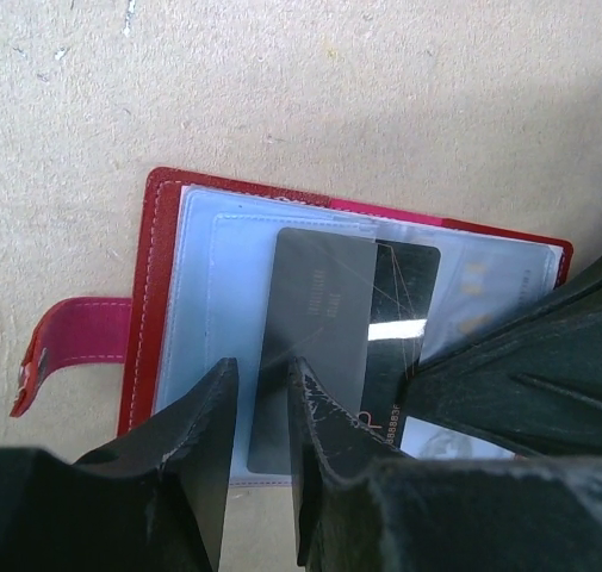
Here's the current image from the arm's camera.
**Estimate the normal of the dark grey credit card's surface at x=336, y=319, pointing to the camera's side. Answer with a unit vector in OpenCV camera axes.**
x=0.22, y=0.15, z=-0.96

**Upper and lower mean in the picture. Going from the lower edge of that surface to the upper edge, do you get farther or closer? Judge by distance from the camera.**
closer

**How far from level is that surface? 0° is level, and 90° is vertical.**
3°

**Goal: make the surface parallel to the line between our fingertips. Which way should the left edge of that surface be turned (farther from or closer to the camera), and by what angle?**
turn it 10° farther from the camera

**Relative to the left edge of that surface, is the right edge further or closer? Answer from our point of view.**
further

